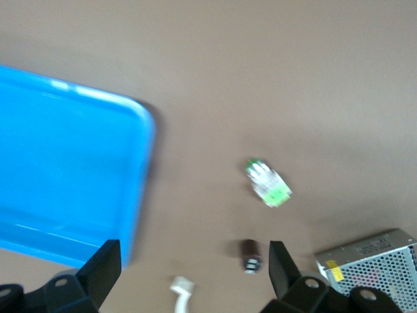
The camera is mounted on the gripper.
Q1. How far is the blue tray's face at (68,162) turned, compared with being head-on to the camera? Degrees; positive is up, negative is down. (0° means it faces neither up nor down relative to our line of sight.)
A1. -14

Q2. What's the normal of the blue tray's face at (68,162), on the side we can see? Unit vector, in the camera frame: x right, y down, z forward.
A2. x=-0.07, y=0.19, z=-0.98

